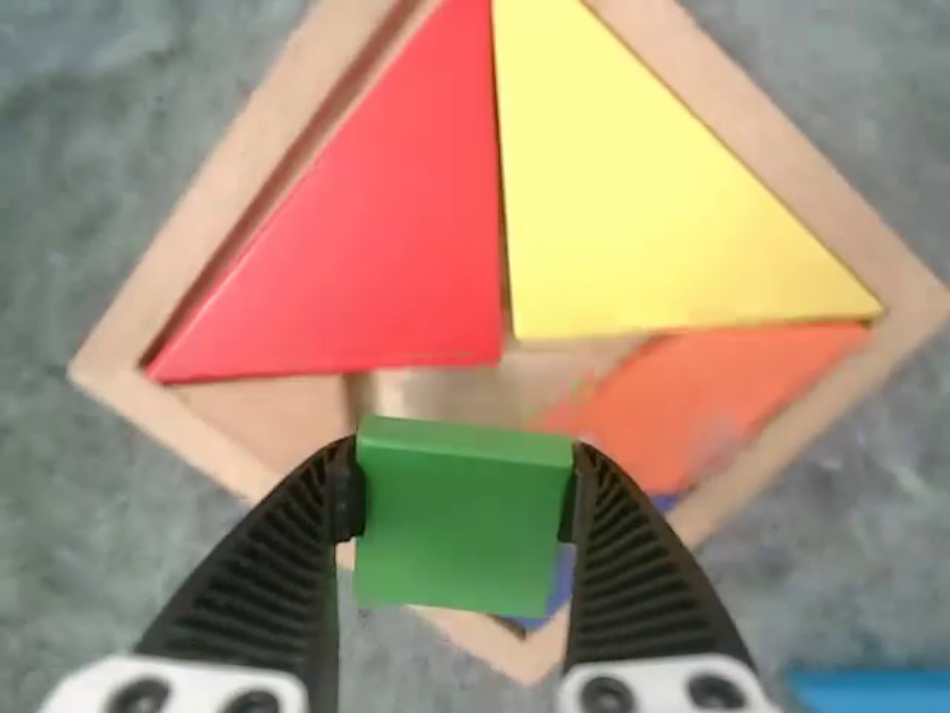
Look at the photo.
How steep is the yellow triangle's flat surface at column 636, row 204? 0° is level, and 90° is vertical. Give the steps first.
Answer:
Normal (right, down, forward): x=0.00, y=0.32, z=-0.95
Up: x=-0.01, y=0.33, z=-0.94
Result: 1 degree.
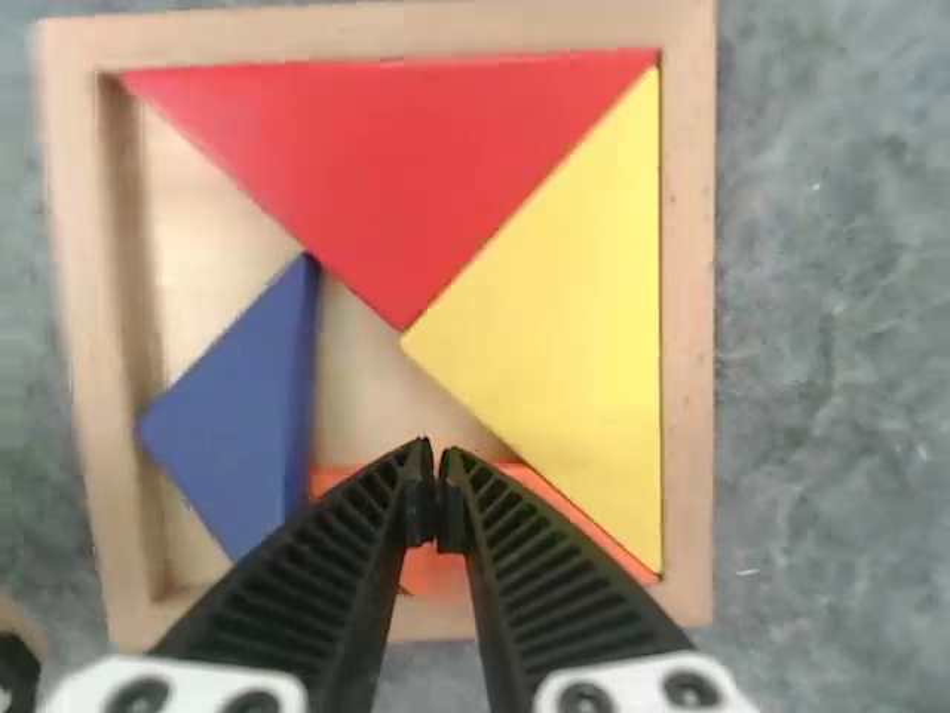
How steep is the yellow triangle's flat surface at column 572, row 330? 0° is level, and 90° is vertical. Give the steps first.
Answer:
Normal (right, down, forward): x=0.00, y=0.16, z=-0.99
Up: x=-0.02, y=0.13, z=-0.99
Result: 2 degrees.
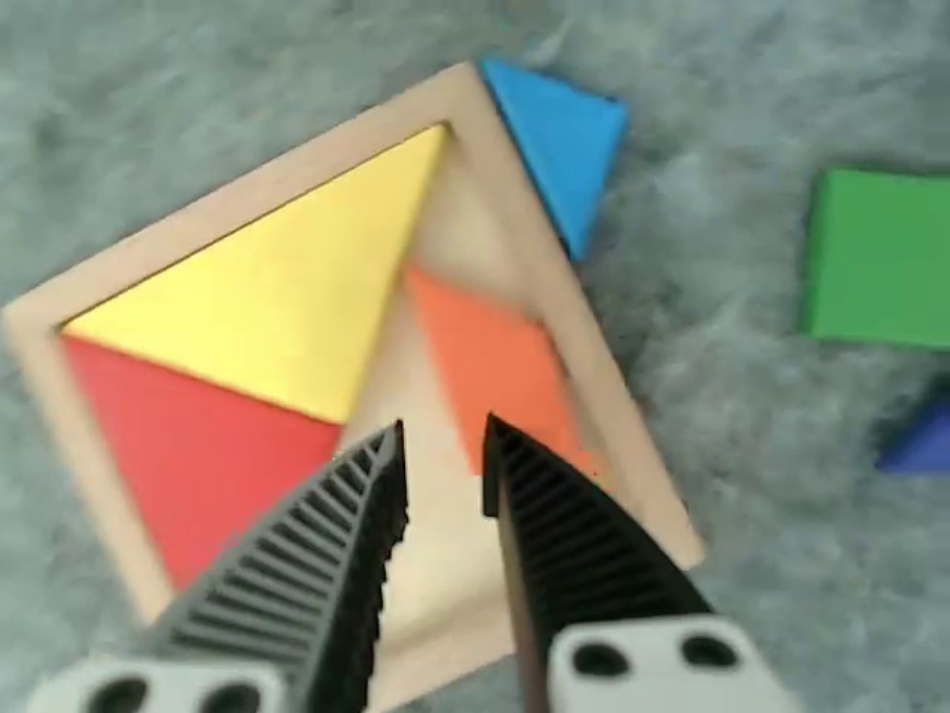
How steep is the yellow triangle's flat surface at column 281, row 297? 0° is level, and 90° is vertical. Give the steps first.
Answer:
Normal (right, down, forward): x=-0.07, y=0.08, z=-0.99
Up: x=-0.10, y=0.05, z=-0.99
Result: 3 degrees.
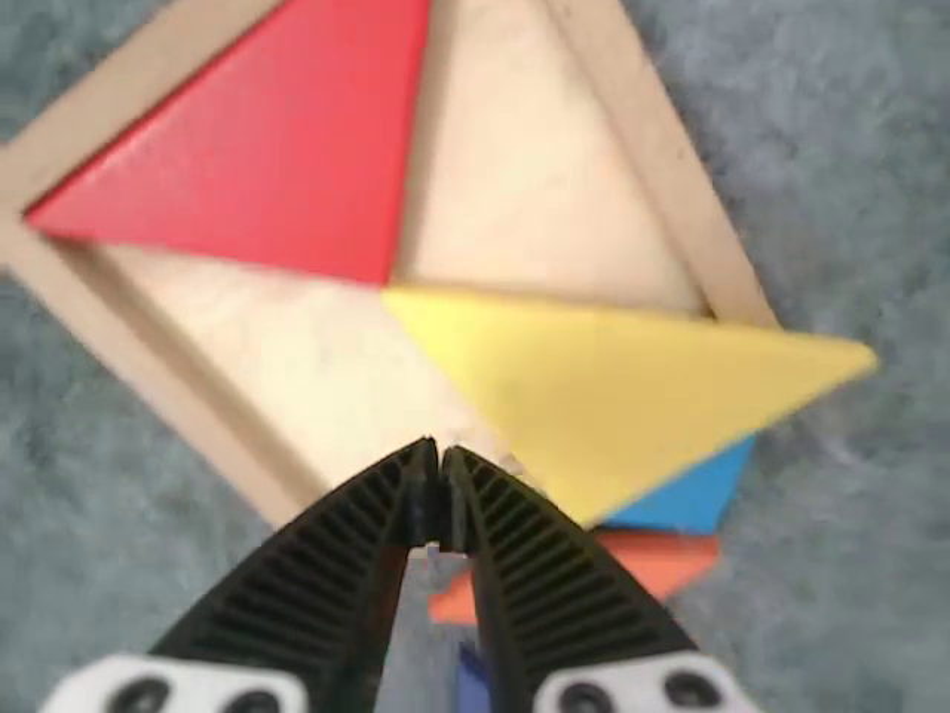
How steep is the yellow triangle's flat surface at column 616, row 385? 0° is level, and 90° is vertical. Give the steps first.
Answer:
Normal (right, down, forward): x=-0.15, y=0.48, z=-0.86
Up: x=-0.03, y=0.46, z=-0.89
Result: 7 degrees.
